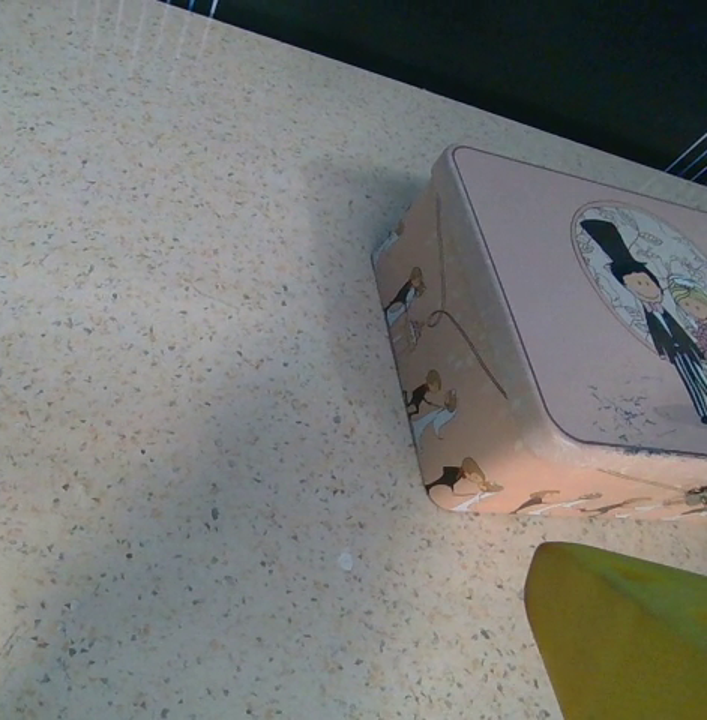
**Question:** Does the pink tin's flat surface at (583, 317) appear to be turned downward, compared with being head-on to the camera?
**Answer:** Nope.

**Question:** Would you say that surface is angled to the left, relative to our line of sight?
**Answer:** Nope.

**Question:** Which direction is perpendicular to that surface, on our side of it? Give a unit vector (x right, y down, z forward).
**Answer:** x=0.46, y=-0.50, z=-0.73

